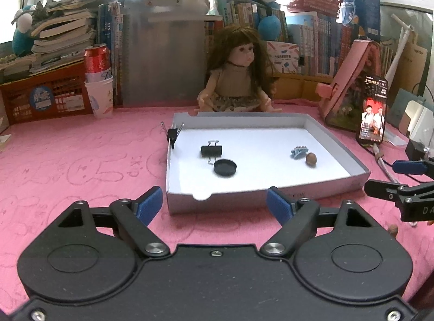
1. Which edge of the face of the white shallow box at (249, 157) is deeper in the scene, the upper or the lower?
The upper edge
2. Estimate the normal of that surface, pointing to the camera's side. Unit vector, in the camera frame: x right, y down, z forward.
(0.07, -0.81, -0.58)
